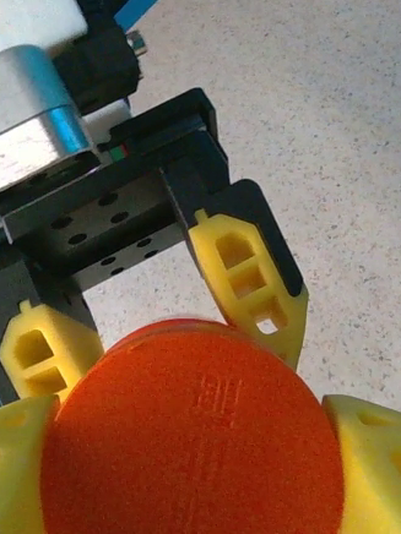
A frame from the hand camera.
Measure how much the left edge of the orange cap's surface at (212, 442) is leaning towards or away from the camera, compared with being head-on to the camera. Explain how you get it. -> Normal (right, down, forward): x=0.07, y=-0.22, z=-0.97
Result: 6 degrees towards
